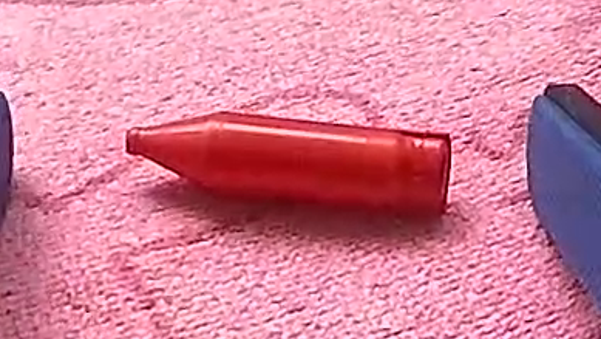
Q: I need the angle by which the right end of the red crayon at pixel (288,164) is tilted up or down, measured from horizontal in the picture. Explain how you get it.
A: Ends: right (452,180); left (124,143)
Result: 6 deg down.
